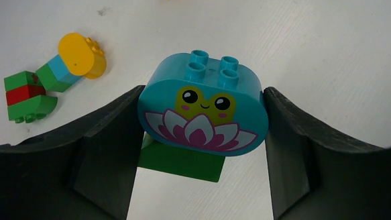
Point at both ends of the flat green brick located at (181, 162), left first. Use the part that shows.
(140, 152) and (222, 171)
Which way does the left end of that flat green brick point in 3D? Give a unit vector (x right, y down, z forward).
x=-0.97, y=-0.24, z=-0.03
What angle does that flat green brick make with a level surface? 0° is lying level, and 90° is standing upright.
12°
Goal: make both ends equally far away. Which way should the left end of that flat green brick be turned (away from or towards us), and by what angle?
Turn it 2° away from us
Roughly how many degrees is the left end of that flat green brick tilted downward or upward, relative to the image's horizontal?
13° up
